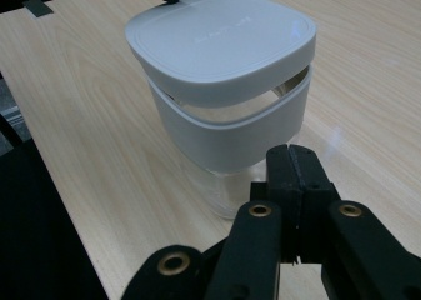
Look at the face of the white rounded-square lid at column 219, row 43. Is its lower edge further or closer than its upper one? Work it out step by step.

Normal (right, down, forward): x=-0.15, y=-0.60, z=-0.78
Result: closer

